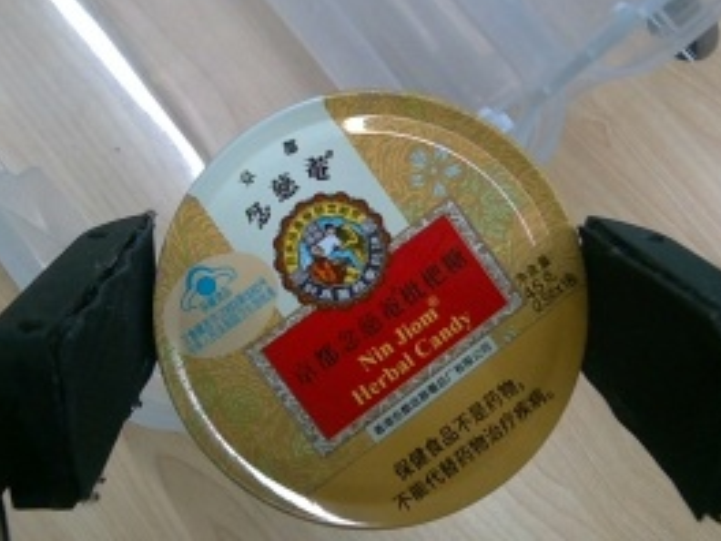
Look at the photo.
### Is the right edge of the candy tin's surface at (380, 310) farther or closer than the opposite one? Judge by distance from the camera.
farther

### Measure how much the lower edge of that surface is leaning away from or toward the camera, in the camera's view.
7 deg away

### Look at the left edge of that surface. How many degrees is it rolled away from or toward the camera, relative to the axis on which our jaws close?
3 deg toward

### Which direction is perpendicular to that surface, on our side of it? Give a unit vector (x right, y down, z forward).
(0.14, 0.05, -0.99)

